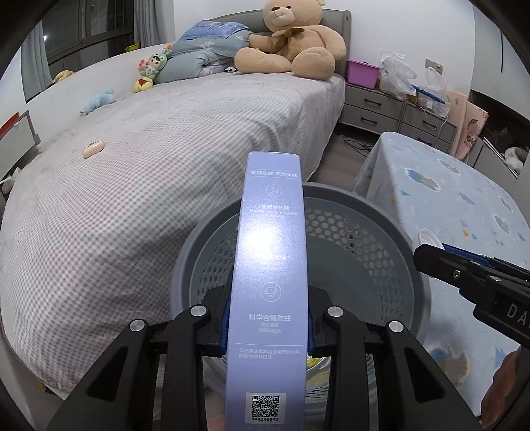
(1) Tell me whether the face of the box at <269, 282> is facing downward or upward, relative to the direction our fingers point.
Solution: up
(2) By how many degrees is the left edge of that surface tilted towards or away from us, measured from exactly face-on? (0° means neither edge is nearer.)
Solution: 4 deg towards
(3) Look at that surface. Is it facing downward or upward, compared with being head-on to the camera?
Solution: up
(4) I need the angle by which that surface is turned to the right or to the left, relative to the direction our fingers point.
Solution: 3 deg right
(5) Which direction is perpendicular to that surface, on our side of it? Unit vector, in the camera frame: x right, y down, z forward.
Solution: (0.04, -0.53, -0.84)
